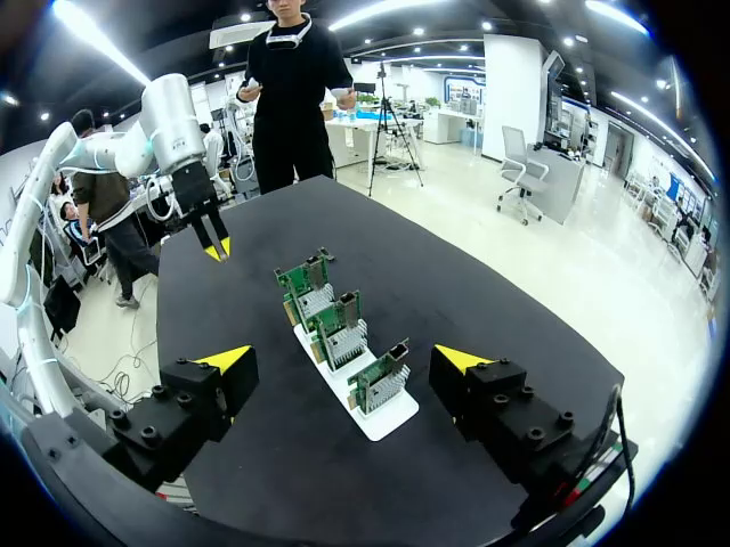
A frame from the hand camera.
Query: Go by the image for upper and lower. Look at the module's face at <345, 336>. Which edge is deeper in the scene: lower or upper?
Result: Lower.
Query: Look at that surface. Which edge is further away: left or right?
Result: Right.
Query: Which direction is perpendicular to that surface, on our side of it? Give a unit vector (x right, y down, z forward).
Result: (0.51, 0.59, -0.63)
